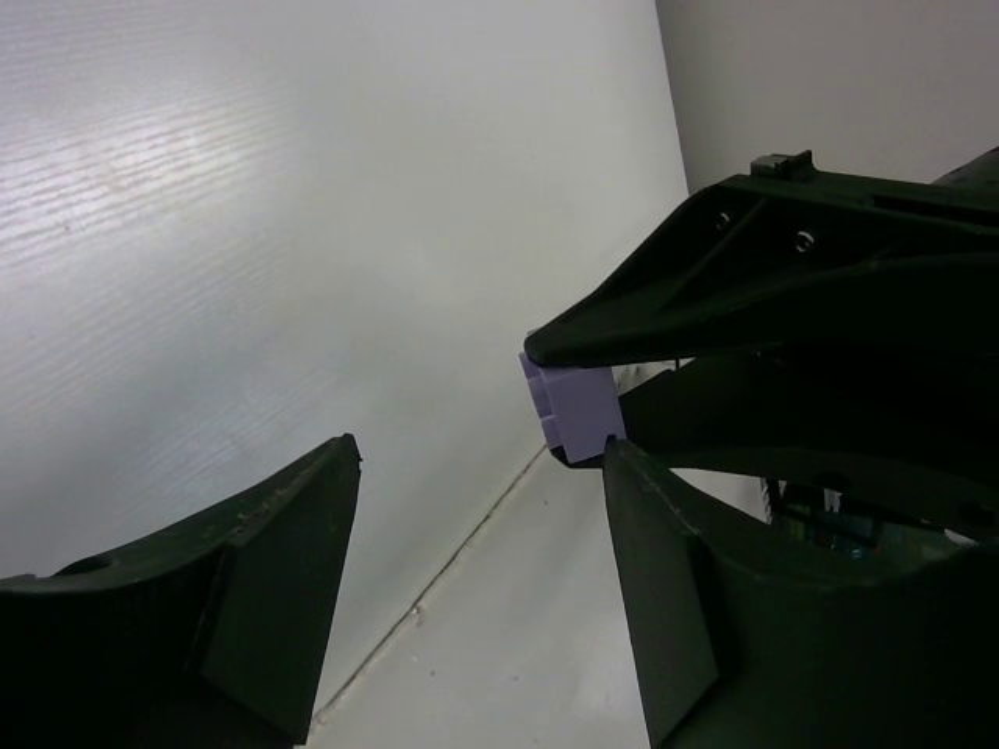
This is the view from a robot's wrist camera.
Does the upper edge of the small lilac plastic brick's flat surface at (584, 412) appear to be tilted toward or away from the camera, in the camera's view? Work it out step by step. Normal (right, down, forward): [0.11, 0.48, -0.87]
Result: toward the camera
